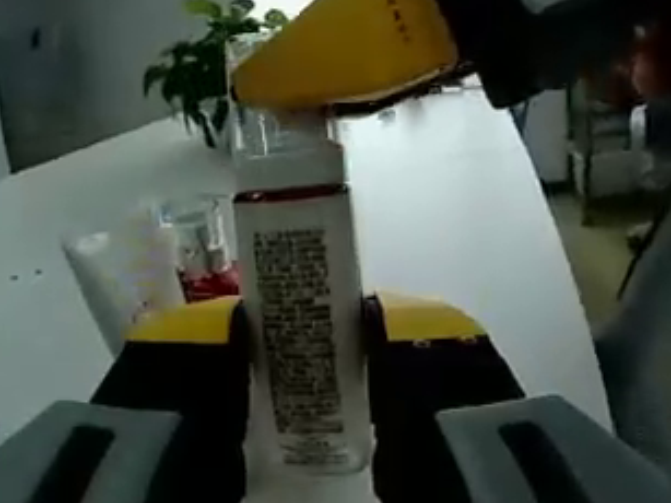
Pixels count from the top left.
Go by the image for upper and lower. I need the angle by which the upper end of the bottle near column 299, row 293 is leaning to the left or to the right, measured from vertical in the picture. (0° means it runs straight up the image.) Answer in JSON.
{"direction": "left", "degrees": 6}

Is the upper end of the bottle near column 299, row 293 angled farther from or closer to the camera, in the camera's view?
closer

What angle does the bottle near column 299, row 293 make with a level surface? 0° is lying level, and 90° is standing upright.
75 degrees

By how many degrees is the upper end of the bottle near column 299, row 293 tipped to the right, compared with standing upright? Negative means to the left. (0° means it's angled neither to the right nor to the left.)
4

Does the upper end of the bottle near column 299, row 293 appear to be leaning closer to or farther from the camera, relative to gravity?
farther

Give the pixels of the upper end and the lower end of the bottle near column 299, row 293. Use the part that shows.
column 280, row 107 and column 321, row 475

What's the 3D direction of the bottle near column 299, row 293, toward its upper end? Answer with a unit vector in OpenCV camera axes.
[-0.10, -0.97, -0.21]

